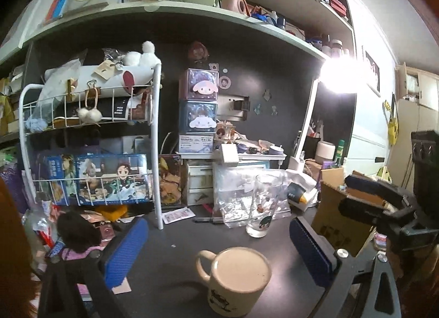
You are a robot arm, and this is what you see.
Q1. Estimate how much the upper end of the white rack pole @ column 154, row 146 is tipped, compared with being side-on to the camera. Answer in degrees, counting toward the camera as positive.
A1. 17

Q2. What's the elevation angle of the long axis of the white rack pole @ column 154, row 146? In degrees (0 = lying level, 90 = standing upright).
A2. 89°

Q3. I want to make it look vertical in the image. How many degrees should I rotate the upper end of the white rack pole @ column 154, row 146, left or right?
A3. turn it 1° right

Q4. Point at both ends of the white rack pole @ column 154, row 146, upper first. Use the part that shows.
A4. column 159, row 63 and column 160, row 229

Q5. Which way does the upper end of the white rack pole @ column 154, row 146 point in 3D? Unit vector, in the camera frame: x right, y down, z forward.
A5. x=0.09, y=-0.95, z=-0.29

